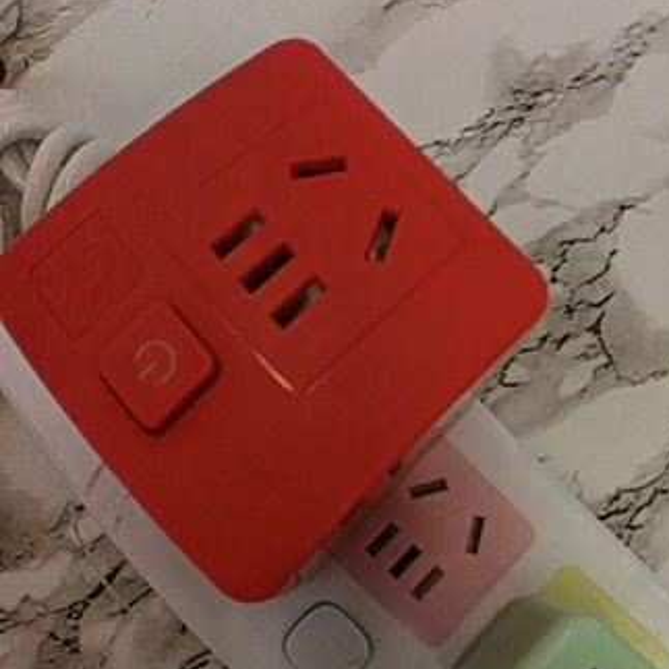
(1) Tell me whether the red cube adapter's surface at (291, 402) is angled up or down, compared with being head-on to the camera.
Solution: Up.
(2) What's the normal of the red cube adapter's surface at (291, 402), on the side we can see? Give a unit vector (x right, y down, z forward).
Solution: (-0.02, -0.30, -0.95)
